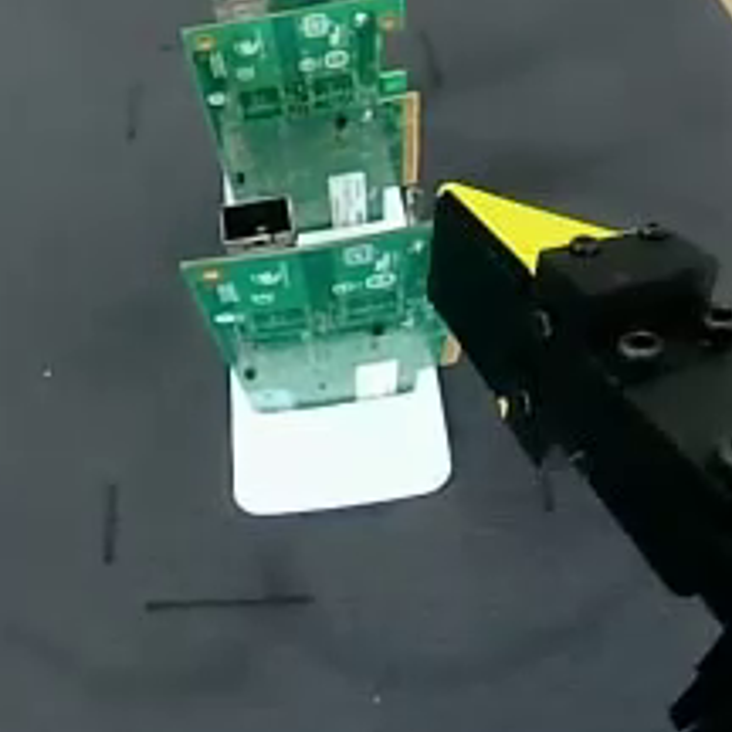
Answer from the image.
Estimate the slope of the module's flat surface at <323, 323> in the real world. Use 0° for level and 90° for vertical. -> 90 deg
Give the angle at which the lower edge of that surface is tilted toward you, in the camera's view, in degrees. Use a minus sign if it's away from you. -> -67
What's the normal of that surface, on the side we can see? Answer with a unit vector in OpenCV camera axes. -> x=0.14, y=0.93, z=-0.33
